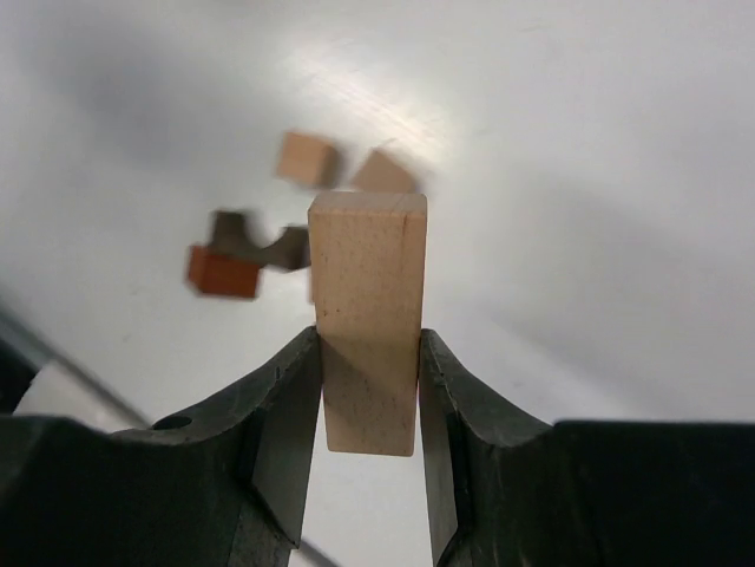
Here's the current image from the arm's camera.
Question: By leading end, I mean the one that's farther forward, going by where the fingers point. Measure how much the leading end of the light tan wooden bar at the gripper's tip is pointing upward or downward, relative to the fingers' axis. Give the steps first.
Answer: Ends: upper (x=362, y=188); lower (x=374, y=458)
Axis, lower to upper (right, down, forward): x=-0.03, y=-0.89, z=-0.45
Fingers: x=0.02, y=-0.77, z=0.64
Result: upward by 66 degrees

